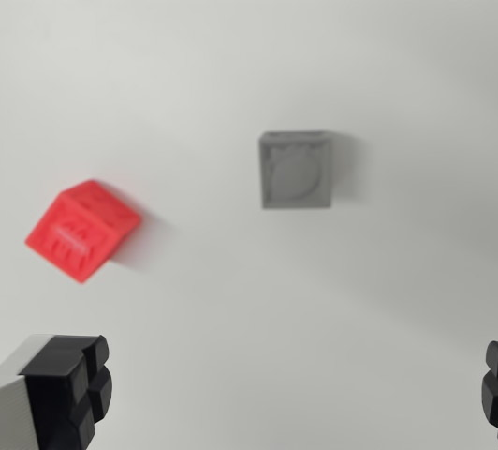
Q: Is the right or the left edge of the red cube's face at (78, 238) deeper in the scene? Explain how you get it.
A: Normal (right, down, forward): x=-0.12, y=0.27, z=-0.95
Result: left
